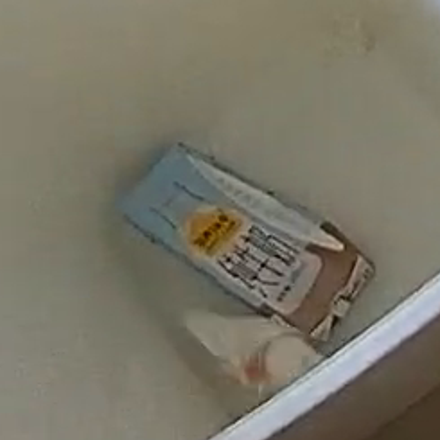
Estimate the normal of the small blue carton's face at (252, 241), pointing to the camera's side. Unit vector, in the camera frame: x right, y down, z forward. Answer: [-0.27, -0.29, -0.92]
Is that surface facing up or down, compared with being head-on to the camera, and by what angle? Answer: 16° up
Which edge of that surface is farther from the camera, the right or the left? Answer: the left edge
